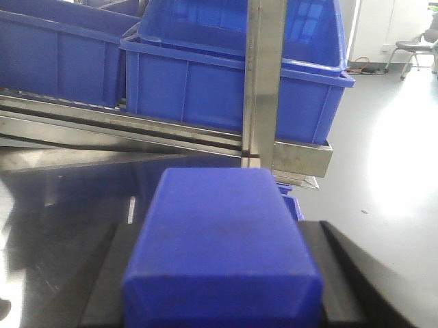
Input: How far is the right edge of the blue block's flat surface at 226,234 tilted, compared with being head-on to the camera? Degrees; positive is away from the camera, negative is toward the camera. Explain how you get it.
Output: Normal (right, down, forward): x=-0.02, y=-0.91, z=-0.42
Result: -1
